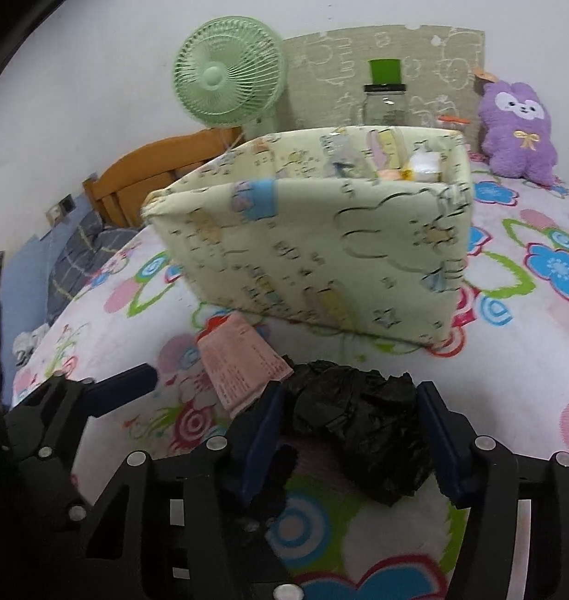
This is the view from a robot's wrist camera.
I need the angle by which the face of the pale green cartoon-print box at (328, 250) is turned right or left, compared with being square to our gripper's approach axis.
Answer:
Left by 20 degrees
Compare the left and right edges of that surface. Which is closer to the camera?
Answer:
The right edge
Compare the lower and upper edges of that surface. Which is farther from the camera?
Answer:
The lower edge
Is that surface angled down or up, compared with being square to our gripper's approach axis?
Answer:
Down
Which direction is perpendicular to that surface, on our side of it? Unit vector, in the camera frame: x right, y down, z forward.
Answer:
x=-0.43, y=0.68, z=-0.60
